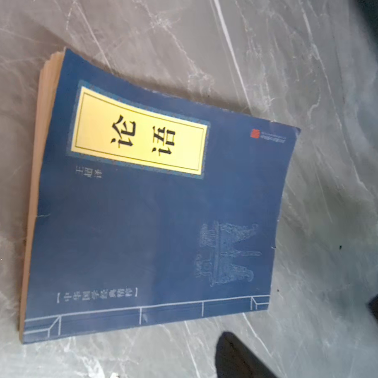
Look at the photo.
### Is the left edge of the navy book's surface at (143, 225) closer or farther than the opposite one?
closer

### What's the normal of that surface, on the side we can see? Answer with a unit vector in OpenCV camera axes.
x=0.69, y=0.00, z=-0.72

